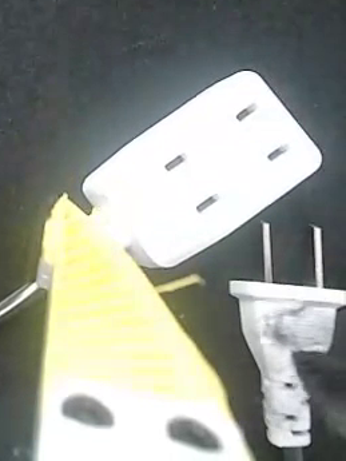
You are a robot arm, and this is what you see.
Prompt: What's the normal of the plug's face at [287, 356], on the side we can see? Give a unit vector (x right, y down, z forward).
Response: x=0.16, y=0.26, z=-0.95

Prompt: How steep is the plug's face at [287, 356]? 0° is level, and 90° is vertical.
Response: 25°

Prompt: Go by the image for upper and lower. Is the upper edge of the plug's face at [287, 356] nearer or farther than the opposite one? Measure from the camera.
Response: nearer

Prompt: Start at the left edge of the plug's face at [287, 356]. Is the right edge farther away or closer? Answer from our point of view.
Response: farther away

